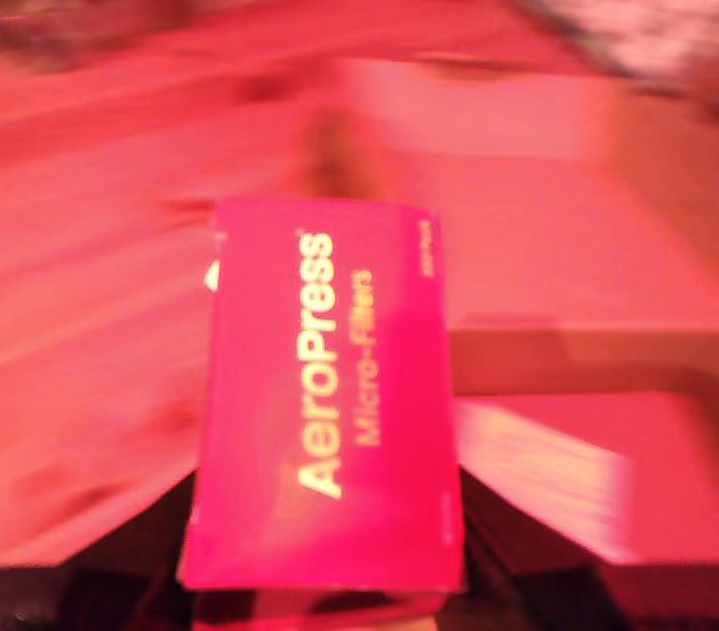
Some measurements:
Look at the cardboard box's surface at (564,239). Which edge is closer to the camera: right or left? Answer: left
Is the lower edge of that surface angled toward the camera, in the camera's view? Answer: yes
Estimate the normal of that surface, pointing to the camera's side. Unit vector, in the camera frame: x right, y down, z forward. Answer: (0.18, -0.64, -0.74)
